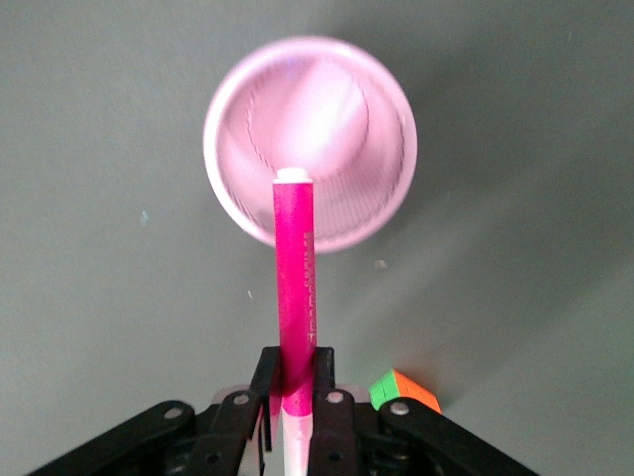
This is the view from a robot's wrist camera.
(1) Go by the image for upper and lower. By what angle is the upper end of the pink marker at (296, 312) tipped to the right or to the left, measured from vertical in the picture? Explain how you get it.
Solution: Ends: upper (294, 168); lower (299, 475)
Result: 1 deg to the left.
